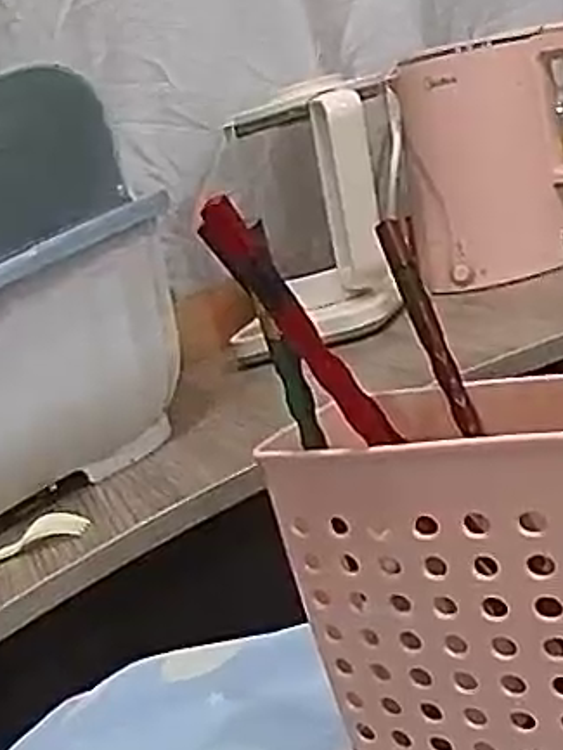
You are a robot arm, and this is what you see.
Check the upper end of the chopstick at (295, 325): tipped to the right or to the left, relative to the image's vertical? left
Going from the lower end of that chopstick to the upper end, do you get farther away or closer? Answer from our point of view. closer
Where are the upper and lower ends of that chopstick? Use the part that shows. (202, 202) and (390, 449)
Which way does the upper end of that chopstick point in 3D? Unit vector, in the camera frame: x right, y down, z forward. [-0.61, -0.73, -0.33]
